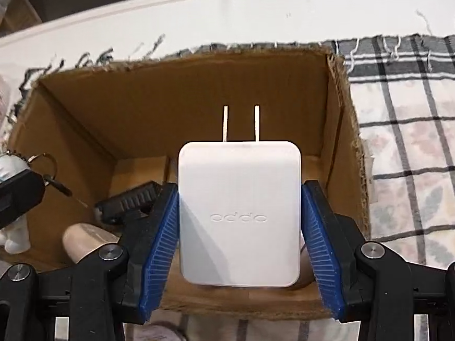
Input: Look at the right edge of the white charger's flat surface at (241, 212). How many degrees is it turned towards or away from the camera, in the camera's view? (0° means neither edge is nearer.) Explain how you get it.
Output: Normal (right, down, forward): x=-0.12, y=0.07, z=-0.99
Result: towards by 5°
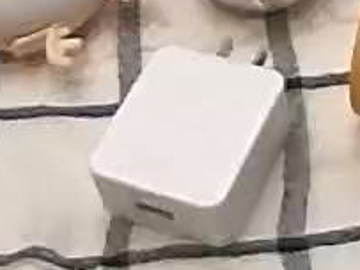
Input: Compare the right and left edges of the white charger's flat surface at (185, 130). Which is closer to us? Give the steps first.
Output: Normal (right, down, forward): x=-0.17, y=-0.60, z=-0.78
Result: right
